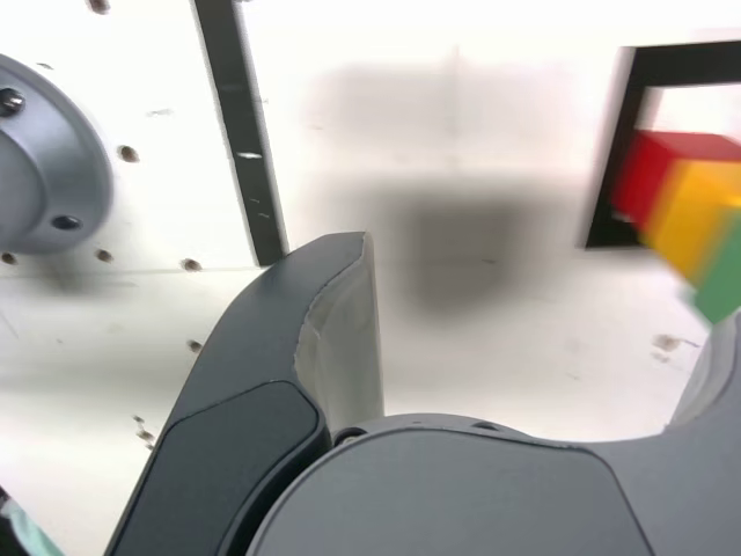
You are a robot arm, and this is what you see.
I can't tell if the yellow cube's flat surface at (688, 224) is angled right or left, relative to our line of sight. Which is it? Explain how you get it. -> Normal (right, down, forward): (-1.00, -0.02, -0.02)
Result: left
